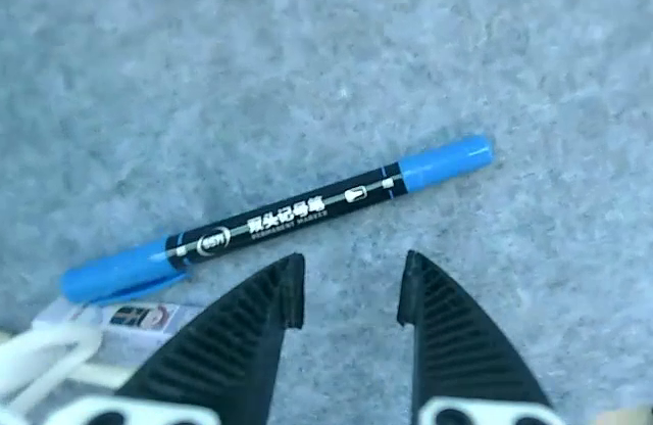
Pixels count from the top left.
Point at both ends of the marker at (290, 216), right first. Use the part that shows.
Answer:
(491, 145) and (63, 296)
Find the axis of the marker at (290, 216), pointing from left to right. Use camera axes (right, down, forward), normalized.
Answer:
(0.92, -0.32, -0.22)
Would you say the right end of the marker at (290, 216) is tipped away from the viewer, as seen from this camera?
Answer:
No
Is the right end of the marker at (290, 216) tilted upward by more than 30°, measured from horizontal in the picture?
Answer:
No
